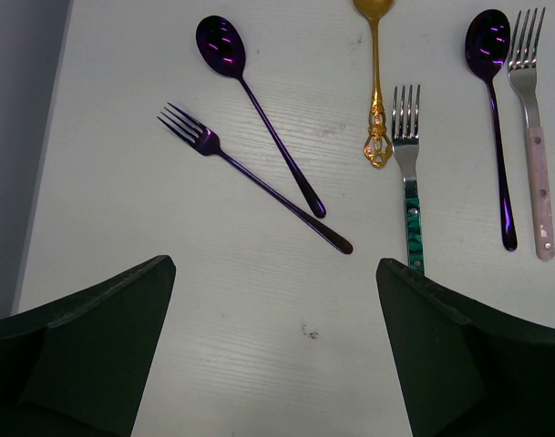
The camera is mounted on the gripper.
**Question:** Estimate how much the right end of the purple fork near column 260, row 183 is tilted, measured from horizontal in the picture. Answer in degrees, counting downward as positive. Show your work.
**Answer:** Ends: right column 352, row 251; left column 162, row 110
Result: 37

